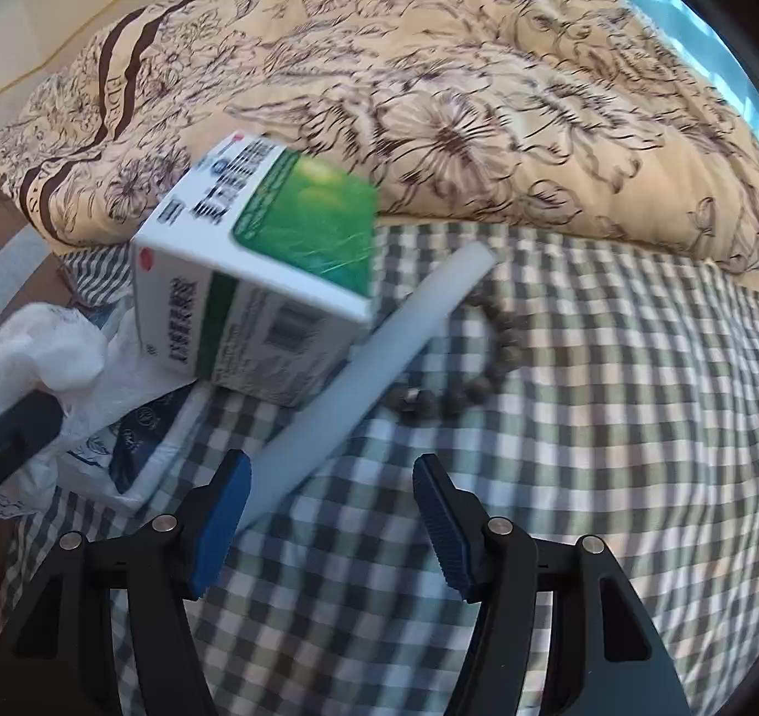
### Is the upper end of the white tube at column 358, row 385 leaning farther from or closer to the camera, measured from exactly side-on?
farther from the camera

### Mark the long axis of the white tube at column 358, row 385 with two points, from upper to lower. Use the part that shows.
column 482, row 243 and column 230, row 523

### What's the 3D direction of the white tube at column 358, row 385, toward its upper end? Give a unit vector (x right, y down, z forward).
x=0.63, y=-0.70, z=0.33

